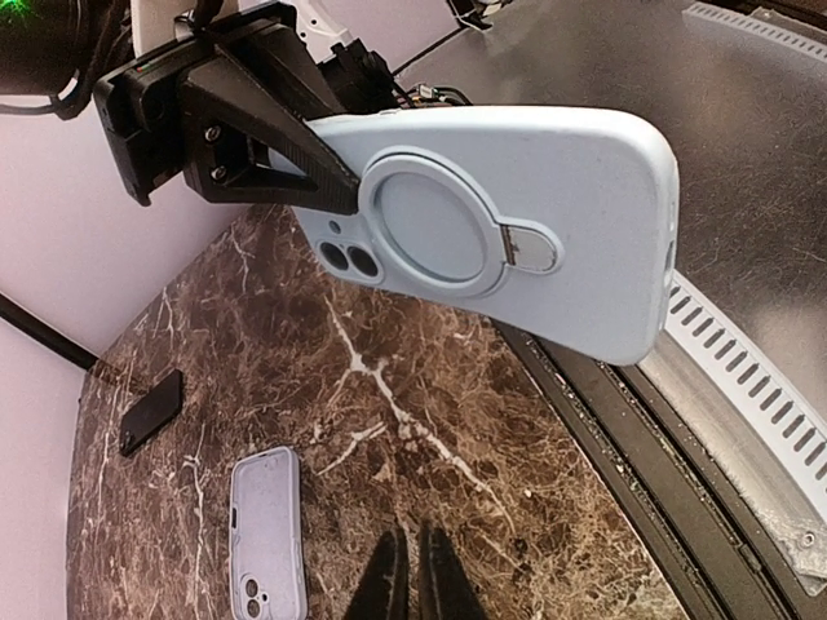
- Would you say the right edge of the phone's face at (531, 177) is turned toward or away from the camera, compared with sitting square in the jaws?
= Toward.
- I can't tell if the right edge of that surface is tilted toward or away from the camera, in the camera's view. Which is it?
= Toward.
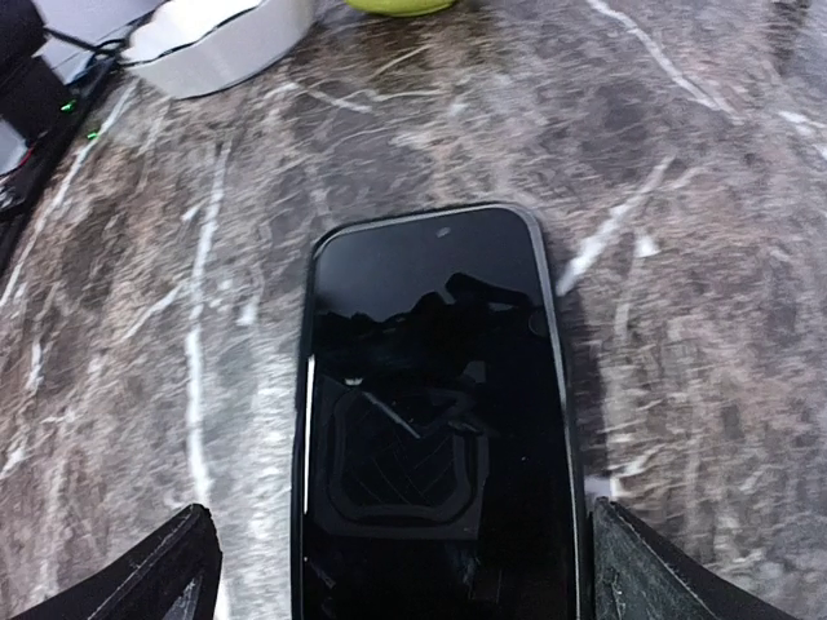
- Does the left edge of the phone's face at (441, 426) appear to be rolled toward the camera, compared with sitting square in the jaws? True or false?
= False.
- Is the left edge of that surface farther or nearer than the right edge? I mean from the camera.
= Farther.
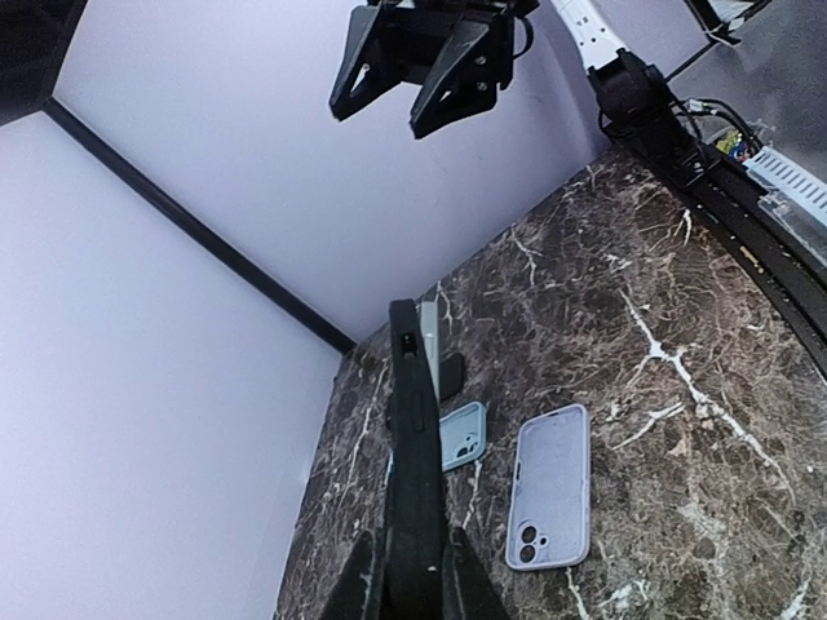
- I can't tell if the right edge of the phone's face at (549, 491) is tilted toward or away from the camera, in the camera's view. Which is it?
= Toward.
